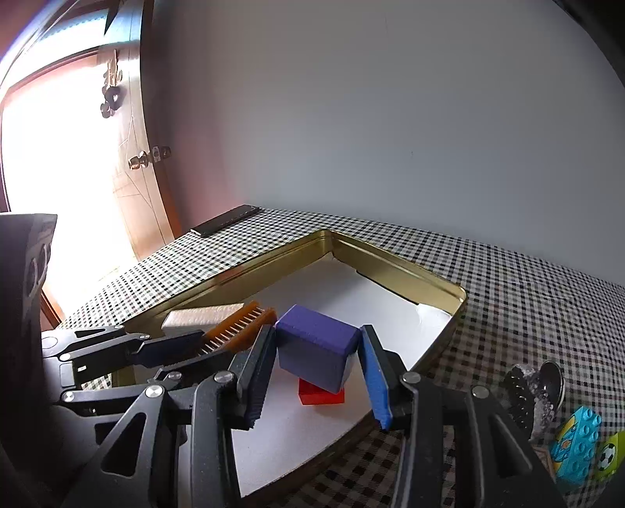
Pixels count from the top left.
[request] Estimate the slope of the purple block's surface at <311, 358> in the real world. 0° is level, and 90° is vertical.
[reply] 86°.
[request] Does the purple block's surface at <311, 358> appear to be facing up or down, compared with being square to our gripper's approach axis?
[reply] Down.
